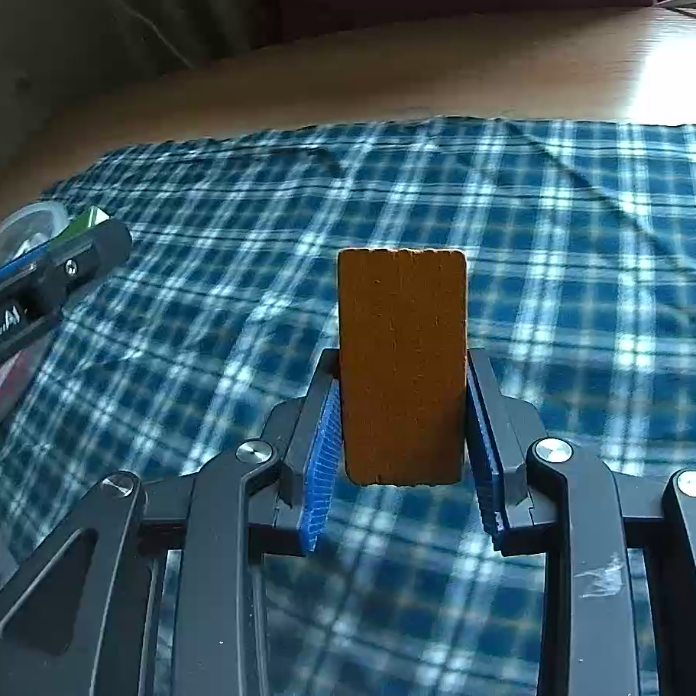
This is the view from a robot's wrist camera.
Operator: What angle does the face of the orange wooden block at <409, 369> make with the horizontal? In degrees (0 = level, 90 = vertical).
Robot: 43°
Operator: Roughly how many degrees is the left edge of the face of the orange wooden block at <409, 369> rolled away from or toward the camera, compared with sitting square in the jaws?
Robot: 1° away
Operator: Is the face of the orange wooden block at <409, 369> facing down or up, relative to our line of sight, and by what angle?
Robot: 15° down
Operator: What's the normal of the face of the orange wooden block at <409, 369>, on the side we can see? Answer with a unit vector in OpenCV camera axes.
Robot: [-0.15, 0.21, -0.97]
